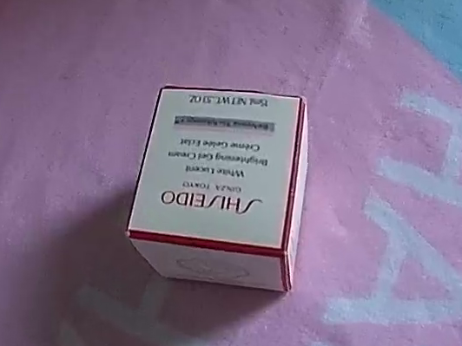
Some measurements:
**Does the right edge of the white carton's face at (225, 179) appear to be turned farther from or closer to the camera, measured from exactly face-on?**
closer

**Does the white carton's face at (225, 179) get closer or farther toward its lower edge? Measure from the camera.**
closer

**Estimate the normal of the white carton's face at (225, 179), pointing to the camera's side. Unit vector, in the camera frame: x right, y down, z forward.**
(-0.13, -0.42, -0.90)

